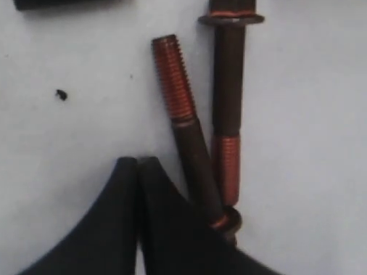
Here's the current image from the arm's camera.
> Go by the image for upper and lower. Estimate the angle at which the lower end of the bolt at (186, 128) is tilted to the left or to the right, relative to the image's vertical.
Right by 15°
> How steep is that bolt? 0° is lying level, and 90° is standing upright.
0°
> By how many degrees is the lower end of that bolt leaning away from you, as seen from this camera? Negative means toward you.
22
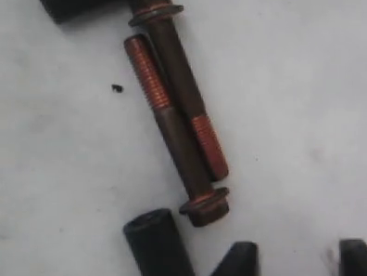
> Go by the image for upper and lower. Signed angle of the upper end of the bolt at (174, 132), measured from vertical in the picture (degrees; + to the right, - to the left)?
-24
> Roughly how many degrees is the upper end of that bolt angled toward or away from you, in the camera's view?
0°
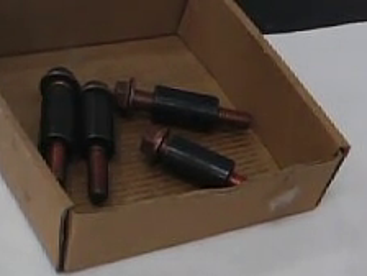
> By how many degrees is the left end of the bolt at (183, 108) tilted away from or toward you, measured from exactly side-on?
Toward by 7°
